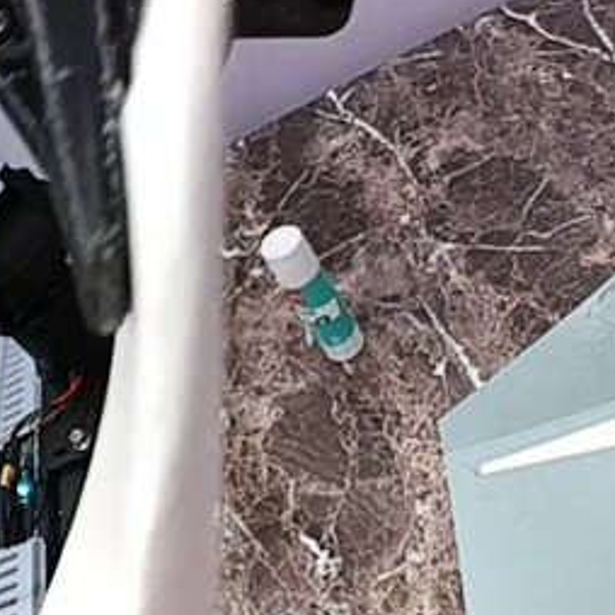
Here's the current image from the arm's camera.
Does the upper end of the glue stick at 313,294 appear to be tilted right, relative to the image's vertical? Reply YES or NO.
NO

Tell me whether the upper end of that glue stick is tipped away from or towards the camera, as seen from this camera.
Towards.

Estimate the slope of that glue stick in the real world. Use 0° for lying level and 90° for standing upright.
90°.

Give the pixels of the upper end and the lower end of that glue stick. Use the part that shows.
274,229 and 352,359

